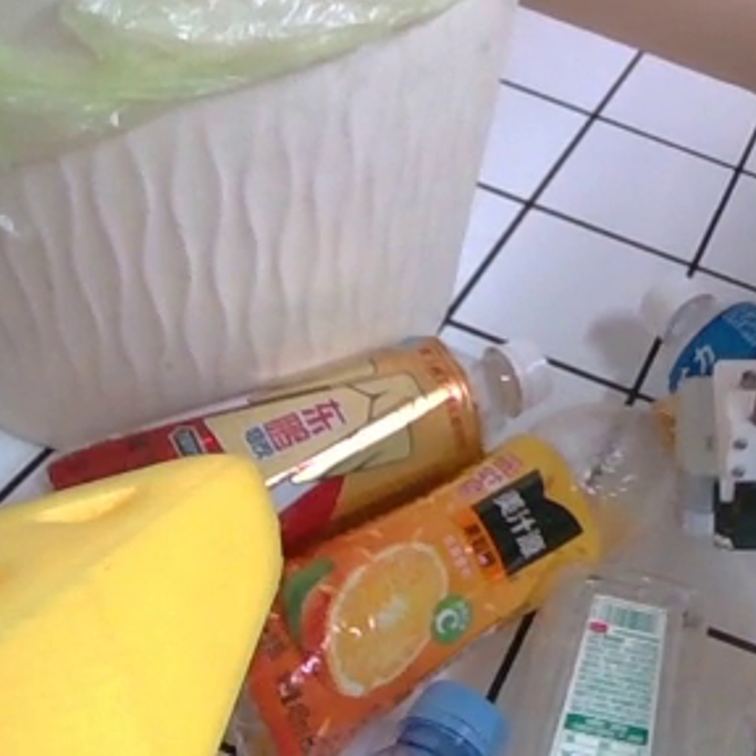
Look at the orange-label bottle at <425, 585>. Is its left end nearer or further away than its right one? Nearer
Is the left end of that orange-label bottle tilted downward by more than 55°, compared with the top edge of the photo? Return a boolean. False
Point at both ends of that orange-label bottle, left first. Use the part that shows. <252, 711> and <574, 476>
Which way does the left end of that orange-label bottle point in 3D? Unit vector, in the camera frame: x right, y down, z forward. [-0.82, 0.45, -0.35]
